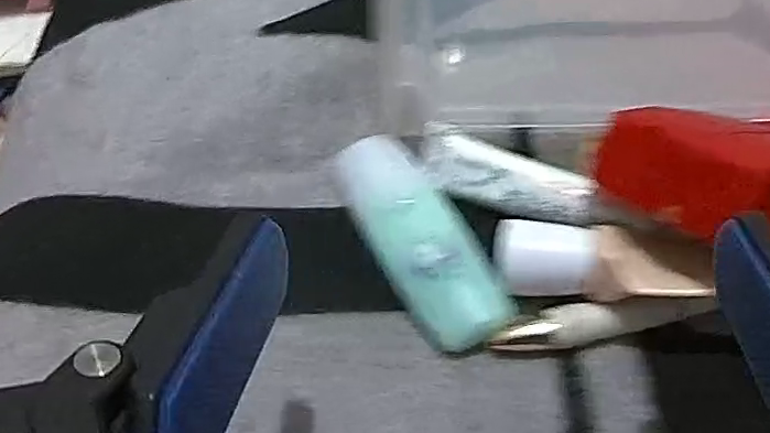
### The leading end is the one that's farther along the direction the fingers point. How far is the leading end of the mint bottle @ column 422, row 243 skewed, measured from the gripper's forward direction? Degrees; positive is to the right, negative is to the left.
-35

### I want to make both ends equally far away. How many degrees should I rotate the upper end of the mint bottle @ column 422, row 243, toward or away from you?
turn it toward me by 28 degrees

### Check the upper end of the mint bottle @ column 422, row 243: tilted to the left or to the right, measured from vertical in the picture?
to the left

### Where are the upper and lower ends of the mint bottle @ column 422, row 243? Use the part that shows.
column 360, row 139 and column 488, row 344

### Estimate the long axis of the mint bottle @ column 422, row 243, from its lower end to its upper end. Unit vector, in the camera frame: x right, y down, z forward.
(-0.43, -0.75, 0.50)

